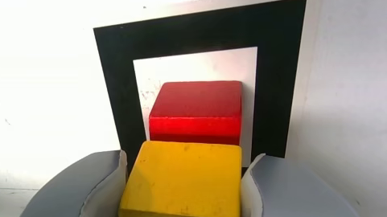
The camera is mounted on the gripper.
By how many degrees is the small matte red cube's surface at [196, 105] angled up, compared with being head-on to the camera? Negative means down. 65
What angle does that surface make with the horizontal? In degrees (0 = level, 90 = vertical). 90 deg
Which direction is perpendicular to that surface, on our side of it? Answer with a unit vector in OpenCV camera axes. [-0.02, -0.90, -0.44]
